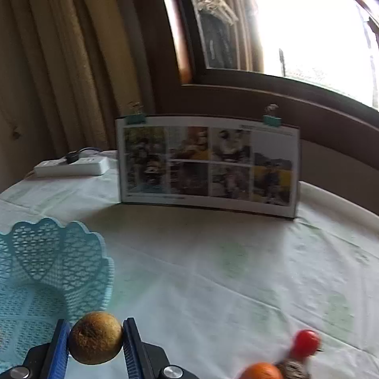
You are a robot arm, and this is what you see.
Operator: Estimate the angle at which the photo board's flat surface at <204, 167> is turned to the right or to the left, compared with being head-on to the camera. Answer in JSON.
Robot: {"direction": "none", "degrees": 0}
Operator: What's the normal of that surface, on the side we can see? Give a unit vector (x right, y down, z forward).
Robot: x=-0.06, y=0.14, z=-0.99
